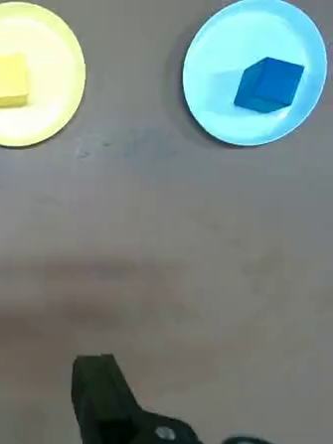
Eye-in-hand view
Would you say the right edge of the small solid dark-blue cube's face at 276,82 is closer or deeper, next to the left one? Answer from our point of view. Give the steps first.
Normal (right, down, forward): x=0.32, y=0.10, z=-0.94
Result: Deeper.
